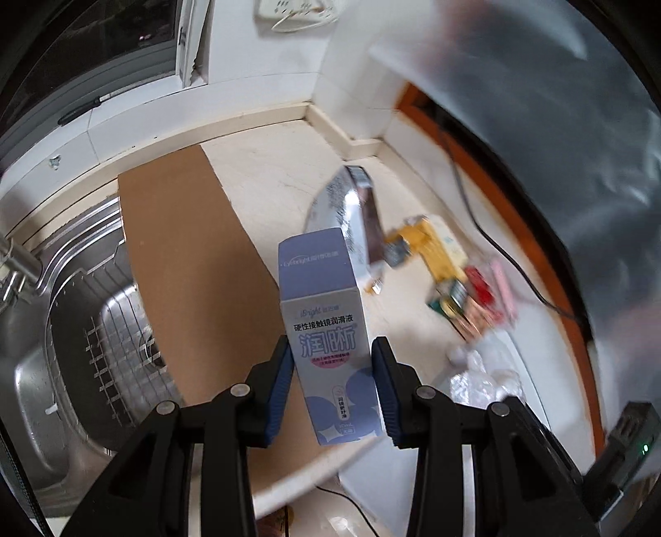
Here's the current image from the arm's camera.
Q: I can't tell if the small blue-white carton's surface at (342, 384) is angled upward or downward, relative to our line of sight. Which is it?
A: Down.
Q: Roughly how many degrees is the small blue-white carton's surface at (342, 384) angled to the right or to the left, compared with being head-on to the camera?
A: Right by 8 degrees.
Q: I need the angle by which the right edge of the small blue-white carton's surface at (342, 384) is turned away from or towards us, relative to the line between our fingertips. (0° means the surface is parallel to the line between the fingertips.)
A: Away by 3 degrees.
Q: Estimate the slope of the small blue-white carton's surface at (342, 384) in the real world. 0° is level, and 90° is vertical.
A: 35 degrees.
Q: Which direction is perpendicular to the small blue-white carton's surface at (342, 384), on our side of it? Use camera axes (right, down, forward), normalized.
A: x=0.07, y=0.08, z=-0.99
